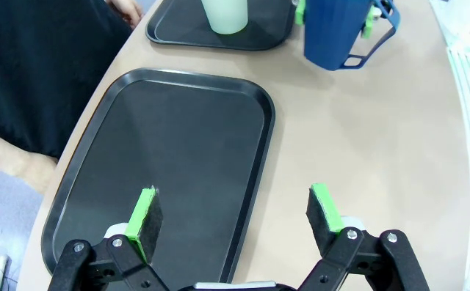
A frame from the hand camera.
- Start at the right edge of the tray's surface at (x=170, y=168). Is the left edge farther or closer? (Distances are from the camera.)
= farther
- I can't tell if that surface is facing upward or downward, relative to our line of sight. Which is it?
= upward
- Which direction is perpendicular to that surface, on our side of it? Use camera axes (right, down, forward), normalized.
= (-0.13, -0.42, -0.90)
